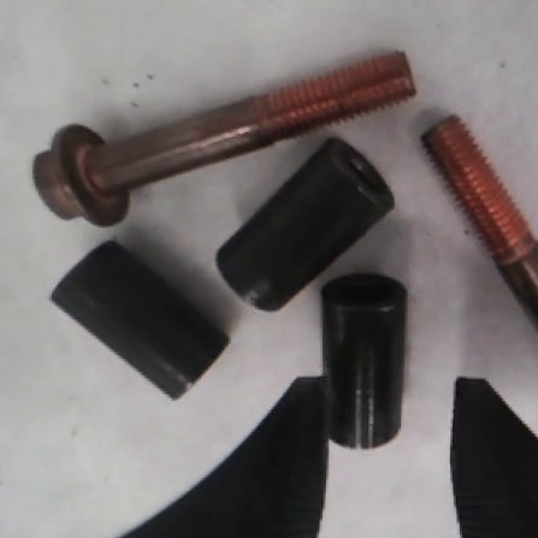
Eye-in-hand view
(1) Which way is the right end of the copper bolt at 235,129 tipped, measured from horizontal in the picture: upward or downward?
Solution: upward
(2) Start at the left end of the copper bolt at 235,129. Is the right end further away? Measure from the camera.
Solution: no
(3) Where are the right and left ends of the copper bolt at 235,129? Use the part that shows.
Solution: 411,72 and 39,192
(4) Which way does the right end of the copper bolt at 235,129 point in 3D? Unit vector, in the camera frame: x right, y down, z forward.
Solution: x=0.91, y=-0.26, z=-0.33
